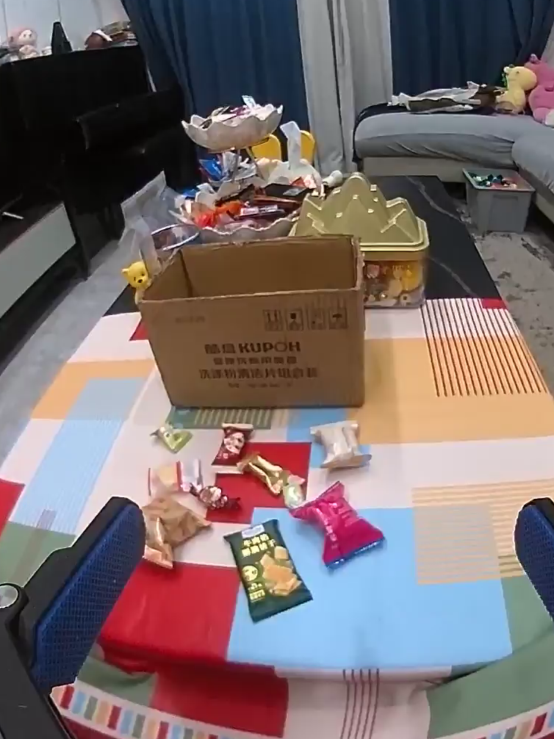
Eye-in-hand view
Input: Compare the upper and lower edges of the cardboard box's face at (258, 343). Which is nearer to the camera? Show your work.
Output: Normal (right, down, forward): [-0.14, 0.63, -0.76]
Result: Upper
